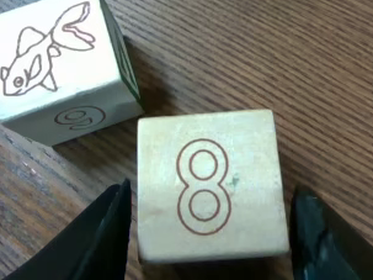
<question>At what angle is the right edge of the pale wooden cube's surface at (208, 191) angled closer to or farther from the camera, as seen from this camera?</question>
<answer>Closer by 1 deg.</answer>
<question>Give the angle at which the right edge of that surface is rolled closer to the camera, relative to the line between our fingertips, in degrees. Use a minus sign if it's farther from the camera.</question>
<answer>1</answer>
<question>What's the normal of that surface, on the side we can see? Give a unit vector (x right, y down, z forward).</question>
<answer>(-0.07, -0.16, -0.98)</answer>
